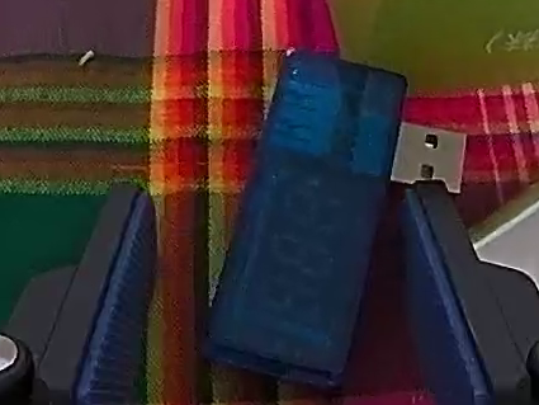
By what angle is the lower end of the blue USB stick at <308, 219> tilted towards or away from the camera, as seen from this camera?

towards by 22 degrees

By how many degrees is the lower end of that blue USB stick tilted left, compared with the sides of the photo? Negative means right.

15

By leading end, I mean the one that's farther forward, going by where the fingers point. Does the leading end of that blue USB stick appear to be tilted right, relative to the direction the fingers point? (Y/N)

Y

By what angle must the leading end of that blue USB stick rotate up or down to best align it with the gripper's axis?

turn it down by 38 degrees

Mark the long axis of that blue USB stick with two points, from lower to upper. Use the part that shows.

<265, 376> and <349, 60>

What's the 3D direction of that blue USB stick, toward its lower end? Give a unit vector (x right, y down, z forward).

x=-0.26, y=0.89, z=-0.37

